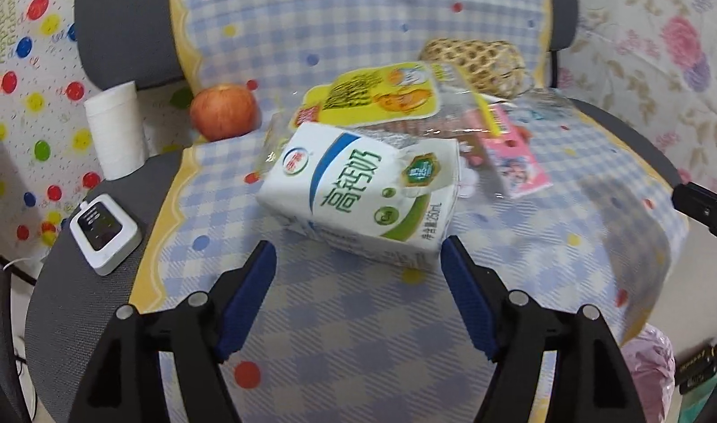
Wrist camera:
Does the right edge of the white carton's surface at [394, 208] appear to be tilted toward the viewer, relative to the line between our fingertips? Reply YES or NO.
YES
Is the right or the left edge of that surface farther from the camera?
left
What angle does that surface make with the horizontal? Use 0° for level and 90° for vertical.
16°
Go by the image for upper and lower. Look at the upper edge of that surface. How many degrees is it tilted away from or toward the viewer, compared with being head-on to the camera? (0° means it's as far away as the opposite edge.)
away by 34°
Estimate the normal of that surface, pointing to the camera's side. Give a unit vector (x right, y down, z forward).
(-0.30, -0.54, -0.79)
